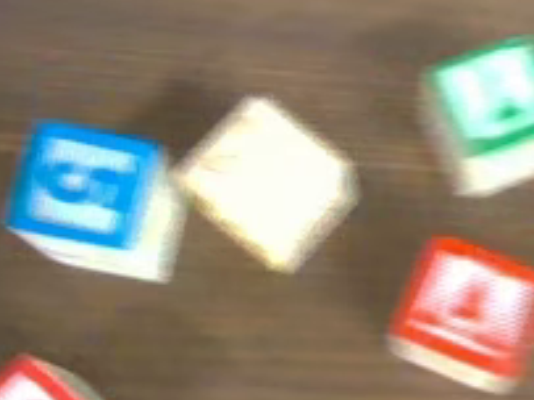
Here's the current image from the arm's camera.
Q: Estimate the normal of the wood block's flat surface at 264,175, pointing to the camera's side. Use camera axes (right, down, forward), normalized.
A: x=-0.12, y=-0.28, z=-0.95
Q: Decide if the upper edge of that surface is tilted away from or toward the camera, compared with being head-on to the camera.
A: Away from the camera
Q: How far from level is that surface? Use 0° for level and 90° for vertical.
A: 5°
